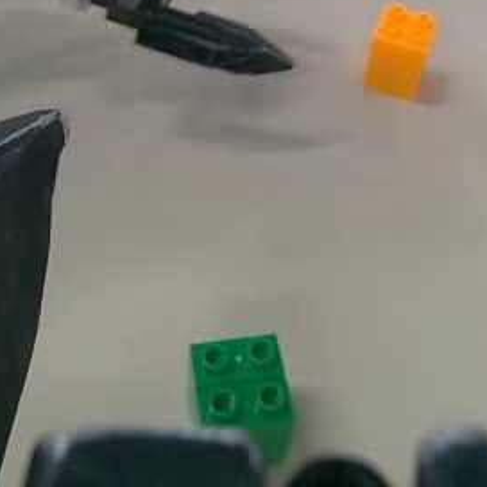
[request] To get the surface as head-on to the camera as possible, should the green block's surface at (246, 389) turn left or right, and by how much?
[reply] turn it left by 2°
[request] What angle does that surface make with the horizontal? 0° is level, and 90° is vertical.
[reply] 8°
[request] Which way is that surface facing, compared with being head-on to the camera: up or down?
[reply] up
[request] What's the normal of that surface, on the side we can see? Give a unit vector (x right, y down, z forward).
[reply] (0.03, -0.45, -0.89)
